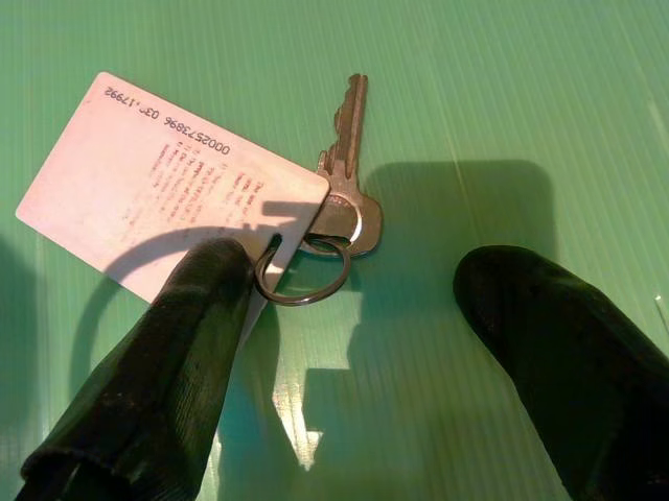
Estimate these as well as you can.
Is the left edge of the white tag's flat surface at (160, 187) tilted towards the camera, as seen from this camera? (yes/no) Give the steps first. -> Normal (right, down, forward): x=-0.13, y=-0.24, z=-0.96
Result: No.
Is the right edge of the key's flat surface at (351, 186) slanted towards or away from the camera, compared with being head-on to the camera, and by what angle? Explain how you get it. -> Normal (right, down, forward): x=0.01, y=-0.31, z=-0.95
Result: 3 deg away.
